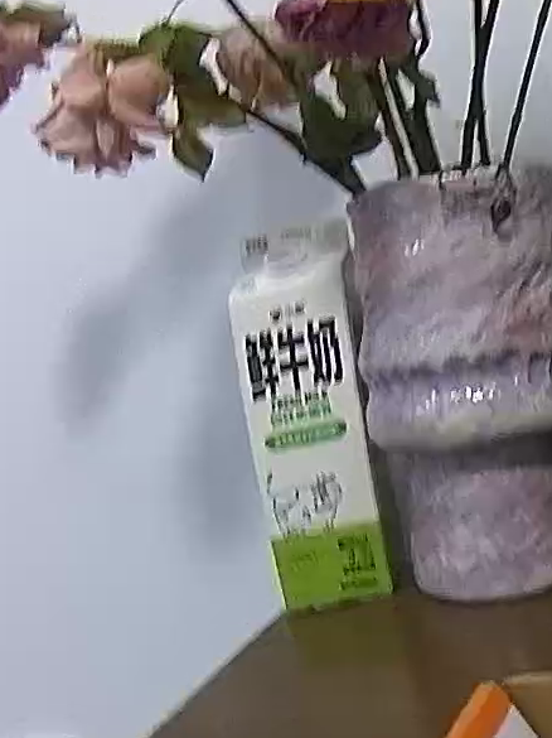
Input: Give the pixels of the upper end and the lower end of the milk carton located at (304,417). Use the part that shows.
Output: (285,227) and (336,608)
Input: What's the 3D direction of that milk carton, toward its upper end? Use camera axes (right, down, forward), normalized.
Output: x=-0.17, y=-0.99, z=-0.03
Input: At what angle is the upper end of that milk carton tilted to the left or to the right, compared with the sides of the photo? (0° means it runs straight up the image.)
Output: To the left by 8 degrees
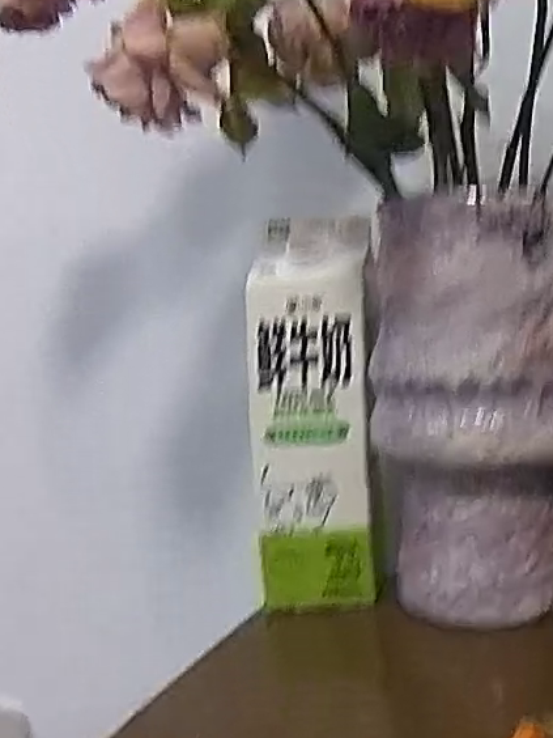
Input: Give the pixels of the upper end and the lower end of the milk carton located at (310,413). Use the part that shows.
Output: (311,218) and (322,608)
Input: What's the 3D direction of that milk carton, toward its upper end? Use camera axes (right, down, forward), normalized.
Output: x=-0.05, y=-1.00, z=-0.07
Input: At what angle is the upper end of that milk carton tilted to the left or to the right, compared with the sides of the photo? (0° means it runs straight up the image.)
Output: To the left by 2 degrees
